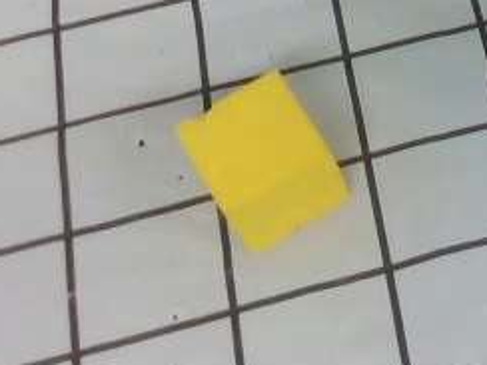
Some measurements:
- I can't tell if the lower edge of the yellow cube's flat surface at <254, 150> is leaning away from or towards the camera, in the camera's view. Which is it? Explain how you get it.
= Normal (right, down, forward): x=-0.26, y=-0.39, z=-0.88
Result: Towards
